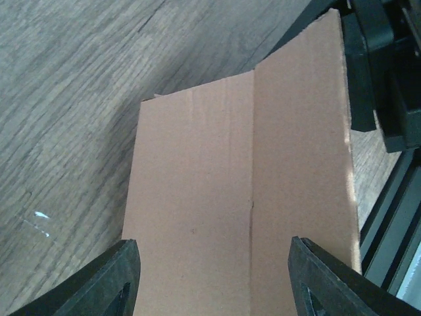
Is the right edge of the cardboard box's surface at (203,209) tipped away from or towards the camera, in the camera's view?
Towards

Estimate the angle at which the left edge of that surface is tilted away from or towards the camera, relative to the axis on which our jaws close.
31° away

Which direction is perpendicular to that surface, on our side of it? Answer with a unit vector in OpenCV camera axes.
[-0.54, -0.21, -0.82]

